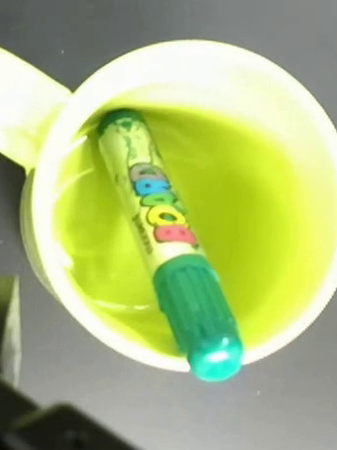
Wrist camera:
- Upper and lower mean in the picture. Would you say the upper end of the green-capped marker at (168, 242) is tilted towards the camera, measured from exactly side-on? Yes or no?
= no
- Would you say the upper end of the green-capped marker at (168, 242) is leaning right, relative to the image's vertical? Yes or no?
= no
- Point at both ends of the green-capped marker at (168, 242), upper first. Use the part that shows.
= (113, 110) and (224, 379)
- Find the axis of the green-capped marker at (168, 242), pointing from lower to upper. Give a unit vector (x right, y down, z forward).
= [-0.27, -0.63, 0.73]
